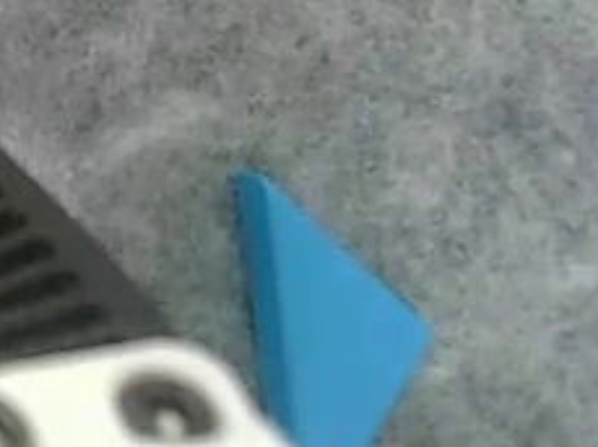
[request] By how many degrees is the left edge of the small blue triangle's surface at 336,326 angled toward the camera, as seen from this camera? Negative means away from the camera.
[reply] 34
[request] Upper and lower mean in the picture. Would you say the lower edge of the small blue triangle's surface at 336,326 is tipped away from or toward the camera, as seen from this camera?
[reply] Away from the camera.
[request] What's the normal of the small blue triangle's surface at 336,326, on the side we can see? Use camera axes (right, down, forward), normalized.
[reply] [0.54, 0.12, -0.84]
